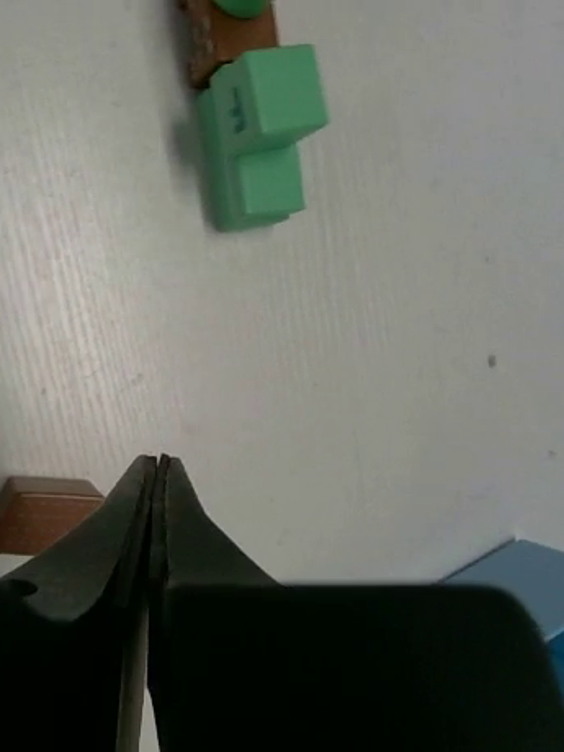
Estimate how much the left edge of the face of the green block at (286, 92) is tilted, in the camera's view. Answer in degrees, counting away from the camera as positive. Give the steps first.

Normal (right, down, forward): x=0.49, y=0.06, z=-0.87
Result: -31

